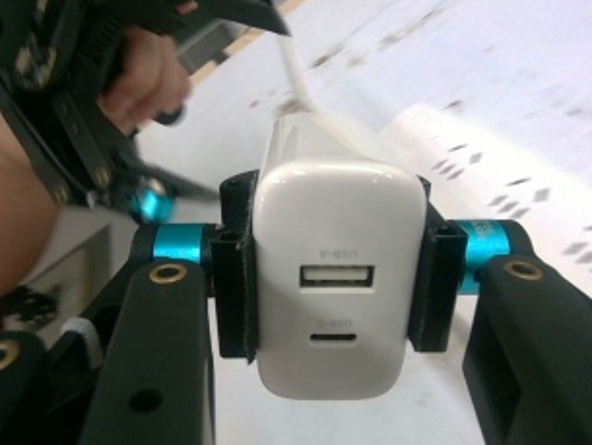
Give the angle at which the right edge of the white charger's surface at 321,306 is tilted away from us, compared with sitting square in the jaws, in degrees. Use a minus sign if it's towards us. -2
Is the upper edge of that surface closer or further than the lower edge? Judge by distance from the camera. Closer.
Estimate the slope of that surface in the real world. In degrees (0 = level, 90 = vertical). 63 degrees.
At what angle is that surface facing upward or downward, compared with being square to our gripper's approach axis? Downward by 4 degrees.
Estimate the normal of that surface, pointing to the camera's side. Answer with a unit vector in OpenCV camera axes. [0.00, 0.36, -0.93]
